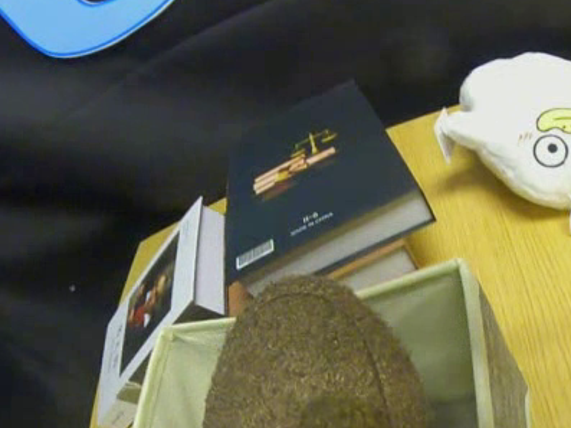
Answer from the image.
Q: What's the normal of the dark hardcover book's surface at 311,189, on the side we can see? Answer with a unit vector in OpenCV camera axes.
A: (-0.55, -0.65, -0.53)
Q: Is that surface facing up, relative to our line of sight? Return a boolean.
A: True
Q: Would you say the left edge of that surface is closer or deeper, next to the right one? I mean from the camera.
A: Deeper.
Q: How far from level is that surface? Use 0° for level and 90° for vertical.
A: 1°.
